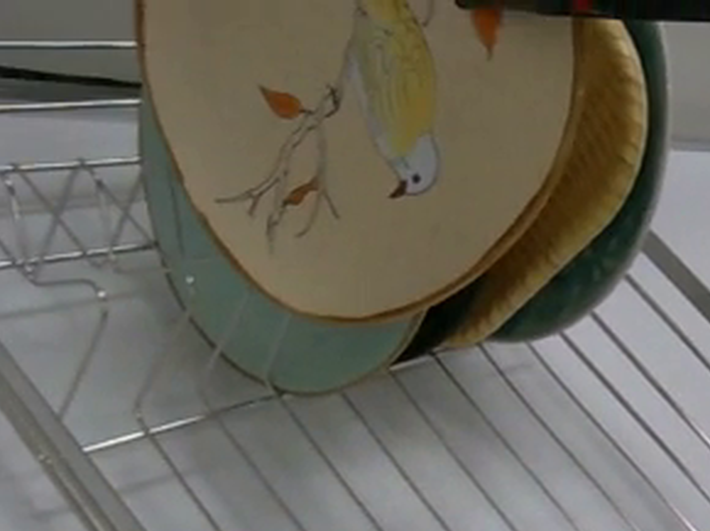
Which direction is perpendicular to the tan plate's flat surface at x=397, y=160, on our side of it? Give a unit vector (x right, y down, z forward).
x=-0.68, y=-0.06, z=-0.73

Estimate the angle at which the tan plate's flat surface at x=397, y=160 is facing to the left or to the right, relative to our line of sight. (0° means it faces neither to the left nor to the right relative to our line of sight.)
Left by 41 degrees

